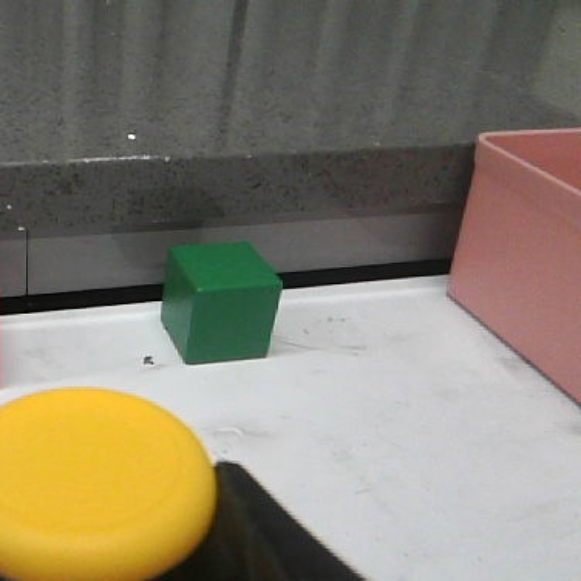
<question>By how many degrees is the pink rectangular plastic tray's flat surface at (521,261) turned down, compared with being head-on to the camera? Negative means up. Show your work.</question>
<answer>Normal (right, down, forward): x=-0.89, y=0.14, z=-0.43
Result: 11</answer>
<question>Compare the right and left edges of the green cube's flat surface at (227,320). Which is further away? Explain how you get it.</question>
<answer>Normal (right, down, forward): x=0.38, y=0.50, z=-0.78
Result: right</answer>
